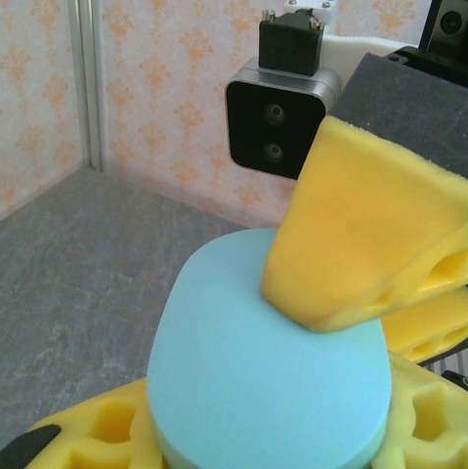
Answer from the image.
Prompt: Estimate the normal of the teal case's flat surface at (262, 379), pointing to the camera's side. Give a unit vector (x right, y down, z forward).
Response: (0.00, -0.74, -0.67)

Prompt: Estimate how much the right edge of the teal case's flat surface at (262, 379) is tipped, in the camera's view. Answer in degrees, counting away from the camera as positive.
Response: 3

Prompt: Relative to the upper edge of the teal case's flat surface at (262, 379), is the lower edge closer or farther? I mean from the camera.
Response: Closer.

